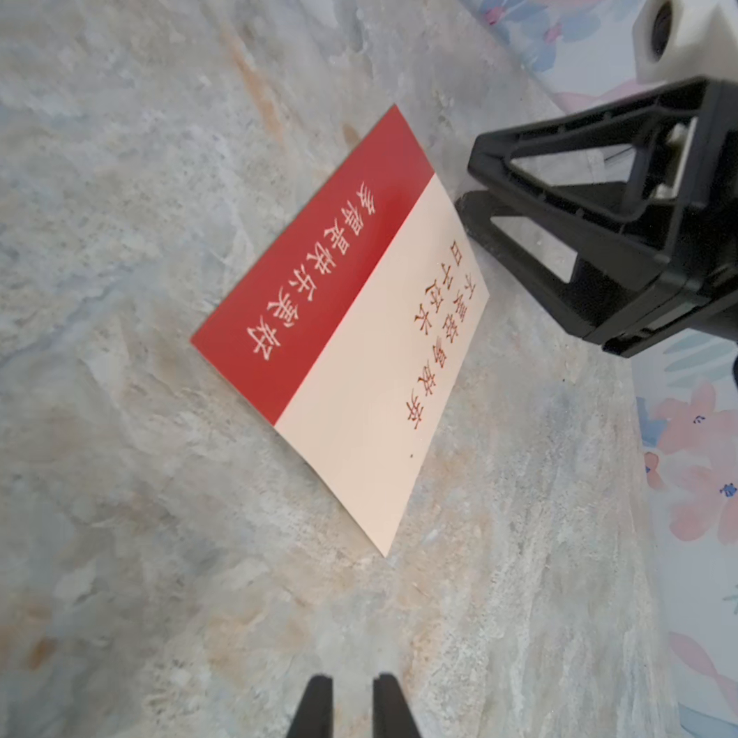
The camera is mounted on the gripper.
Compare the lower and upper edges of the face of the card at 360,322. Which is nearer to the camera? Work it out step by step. Normal (right, down, forward): [0.71, -0.24, -0.66]
Result: lower
